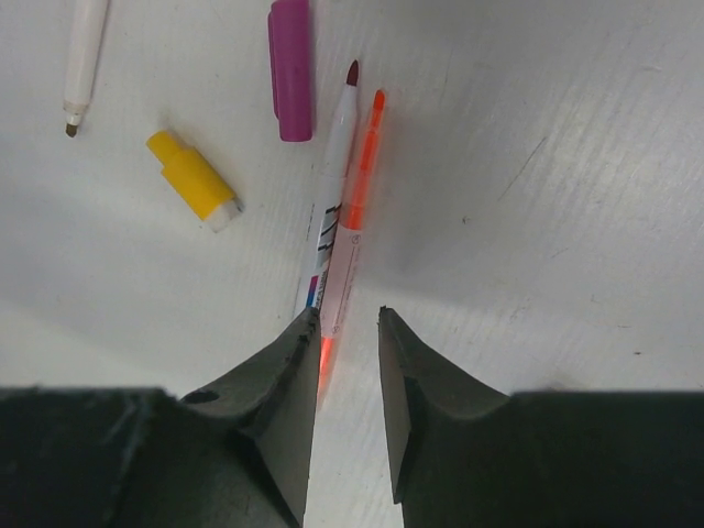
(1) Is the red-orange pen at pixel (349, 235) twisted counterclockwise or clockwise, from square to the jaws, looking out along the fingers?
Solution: clockwise
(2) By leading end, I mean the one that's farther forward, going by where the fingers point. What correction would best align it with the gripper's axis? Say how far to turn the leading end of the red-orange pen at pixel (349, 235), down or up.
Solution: turn it 69 degrees down
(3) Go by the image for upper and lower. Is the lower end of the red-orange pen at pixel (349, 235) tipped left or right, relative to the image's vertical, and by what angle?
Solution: 12 degrees left
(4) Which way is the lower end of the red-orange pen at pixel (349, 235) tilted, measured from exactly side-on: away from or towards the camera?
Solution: away
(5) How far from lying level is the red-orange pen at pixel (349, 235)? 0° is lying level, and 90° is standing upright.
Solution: 1 degree
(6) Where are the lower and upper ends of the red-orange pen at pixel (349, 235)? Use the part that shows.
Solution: (319, 374) and (381, 90)
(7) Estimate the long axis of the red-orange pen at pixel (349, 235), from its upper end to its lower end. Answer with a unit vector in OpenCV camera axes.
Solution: [-0.20, 0.86, 0.47]
